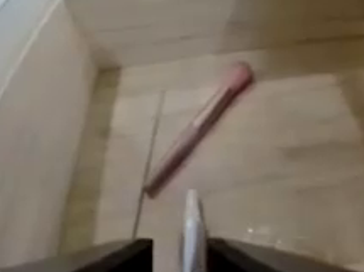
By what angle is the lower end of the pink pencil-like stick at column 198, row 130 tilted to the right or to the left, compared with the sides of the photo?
39 deg to the left
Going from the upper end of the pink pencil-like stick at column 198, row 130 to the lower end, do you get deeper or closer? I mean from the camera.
Closer
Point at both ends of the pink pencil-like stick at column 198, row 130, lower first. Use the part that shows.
column 145, row 194 and column 249, row 65
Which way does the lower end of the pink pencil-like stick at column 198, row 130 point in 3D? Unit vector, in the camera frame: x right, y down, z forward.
[-0.61, 0.74, -0.28]
